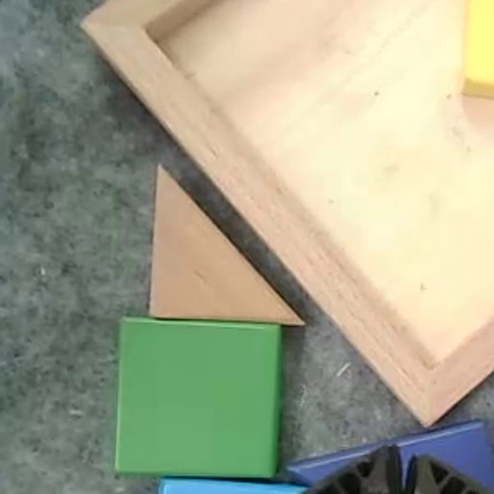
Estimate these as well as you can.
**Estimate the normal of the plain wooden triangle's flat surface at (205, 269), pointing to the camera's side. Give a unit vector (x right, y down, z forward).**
(-0.09, -0.16, -0.98)

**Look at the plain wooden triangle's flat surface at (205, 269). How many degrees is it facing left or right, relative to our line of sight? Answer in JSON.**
{"direction": "left", "degrees": 8}

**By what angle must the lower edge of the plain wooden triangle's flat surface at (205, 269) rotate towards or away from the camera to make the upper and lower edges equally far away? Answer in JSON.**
{"turn": "away", "degrees": 8}

